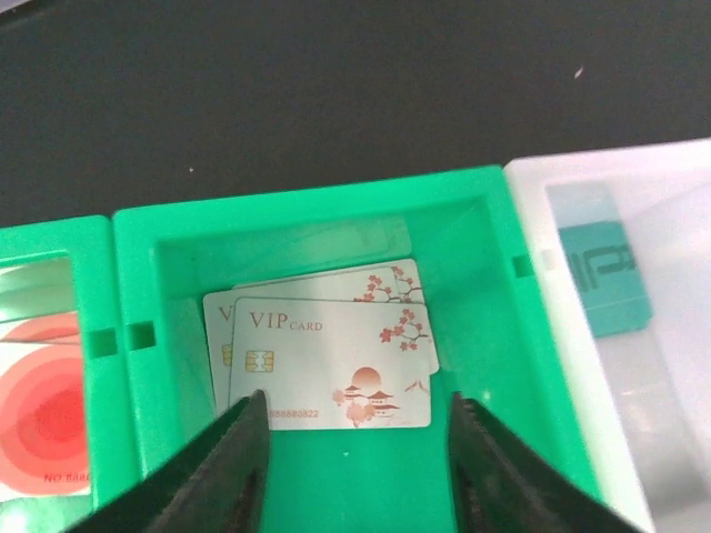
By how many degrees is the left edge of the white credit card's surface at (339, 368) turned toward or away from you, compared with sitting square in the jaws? toward me by 11°
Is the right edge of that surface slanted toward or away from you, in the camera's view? away from me
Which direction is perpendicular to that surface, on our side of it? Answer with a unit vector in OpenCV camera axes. x=0.18, y=-0.25, z=-0.95
